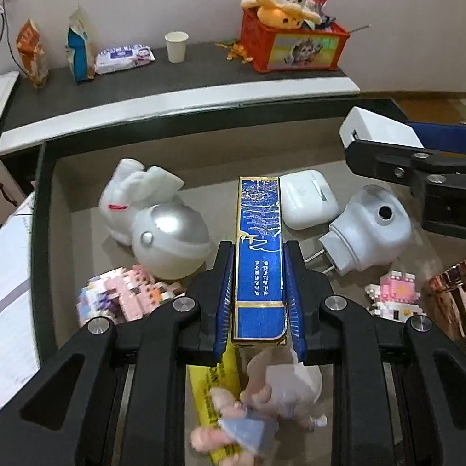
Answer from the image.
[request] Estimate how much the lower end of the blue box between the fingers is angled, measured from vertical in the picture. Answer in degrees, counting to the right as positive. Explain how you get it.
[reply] Ends: lower (x=258, y=342); upper (x=260, y=176)
Result: -1
